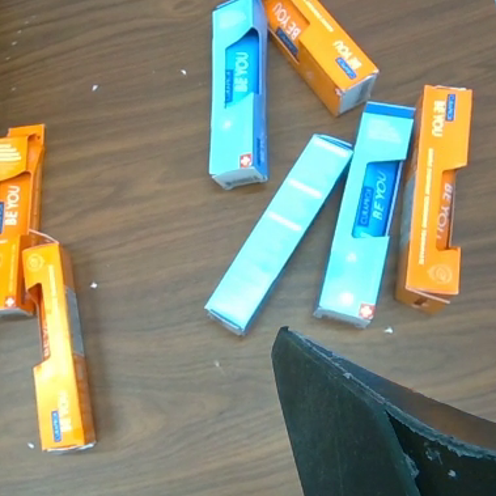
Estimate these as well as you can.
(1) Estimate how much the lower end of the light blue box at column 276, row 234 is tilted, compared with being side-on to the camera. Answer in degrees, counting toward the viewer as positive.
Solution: 19
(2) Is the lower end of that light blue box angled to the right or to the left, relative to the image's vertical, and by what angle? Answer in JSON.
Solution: {"direction": "left", "degrees": 33}
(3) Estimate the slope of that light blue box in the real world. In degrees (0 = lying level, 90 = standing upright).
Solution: 0°
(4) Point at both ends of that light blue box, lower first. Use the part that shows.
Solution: column 219, row 323 and column 338, row 138
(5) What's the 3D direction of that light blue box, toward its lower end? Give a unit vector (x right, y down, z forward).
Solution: x=-0.51, y=0.82, z=-0.26
